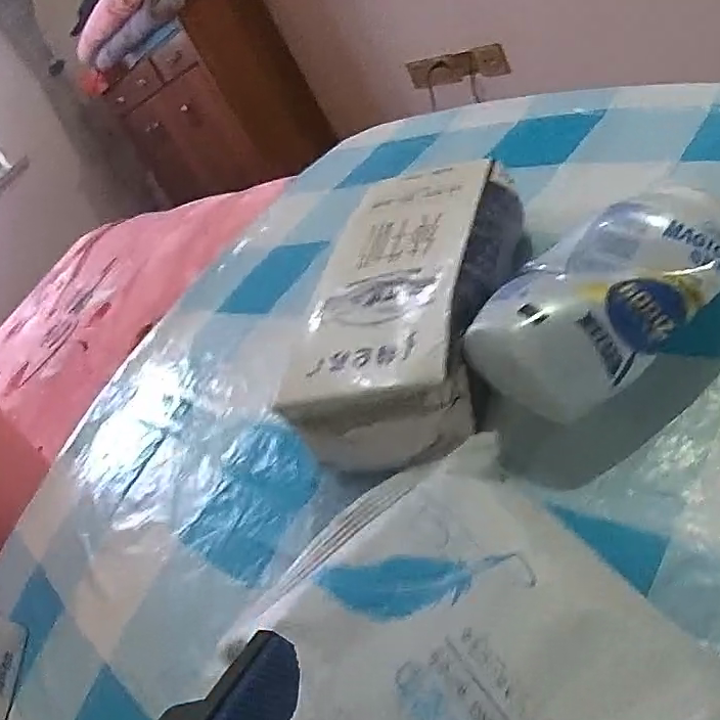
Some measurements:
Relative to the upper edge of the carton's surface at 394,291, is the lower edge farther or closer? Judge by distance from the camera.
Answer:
Closer.
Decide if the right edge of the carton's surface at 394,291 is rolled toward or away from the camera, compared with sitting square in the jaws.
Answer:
Toward.
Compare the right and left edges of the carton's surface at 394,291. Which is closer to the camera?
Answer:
Right.
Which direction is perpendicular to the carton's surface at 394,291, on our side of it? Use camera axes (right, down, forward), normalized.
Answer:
x=-0.40, y=-0.70, z=-0.60
